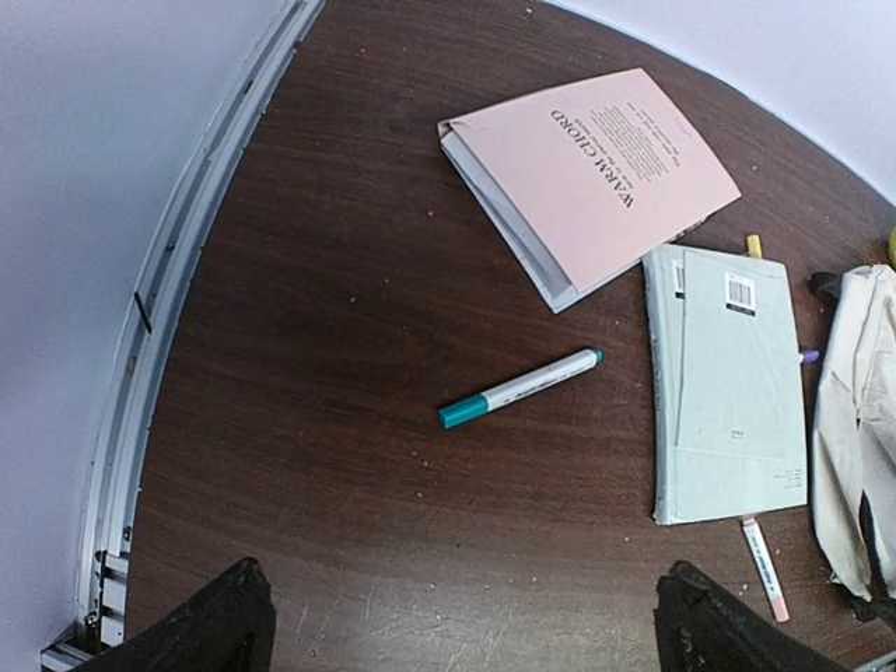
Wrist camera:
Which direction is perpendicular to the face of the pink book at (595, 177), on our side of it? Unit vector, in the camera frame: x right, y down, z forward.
[0.15, -0.29, -0.95]

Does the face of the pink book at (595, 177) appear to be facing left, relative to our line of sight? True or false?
false

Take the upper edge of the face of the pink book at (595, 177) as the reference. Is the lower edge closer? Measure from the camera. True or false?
true

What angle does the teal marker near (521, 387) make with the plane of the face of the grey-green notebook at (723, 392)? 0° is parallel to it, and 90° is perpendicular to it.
7 deg

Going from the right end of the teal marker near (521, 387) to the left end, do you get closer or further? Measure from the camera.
closer

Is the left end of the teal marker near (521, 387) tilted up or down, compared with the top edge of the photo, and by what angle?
down by 23 deg

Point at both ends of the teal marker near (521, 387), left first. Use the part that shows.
(439, 421) and (602, 352)

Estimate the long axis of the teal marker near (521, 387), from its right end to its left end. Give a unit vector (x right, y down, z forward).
[-0.90, 0.32, -0.29]

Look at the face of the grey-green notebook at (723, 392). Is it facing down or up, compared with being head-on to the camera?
up

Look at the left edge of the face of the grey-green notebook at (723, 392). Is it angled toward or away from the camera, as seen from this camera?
toward the camera

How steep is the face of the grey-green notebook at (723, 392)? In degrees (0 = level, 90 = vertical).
7 deg

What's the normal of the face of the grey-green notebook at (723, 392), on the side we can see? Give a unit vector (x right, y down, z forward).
[0.08, -0.24, -0.97]

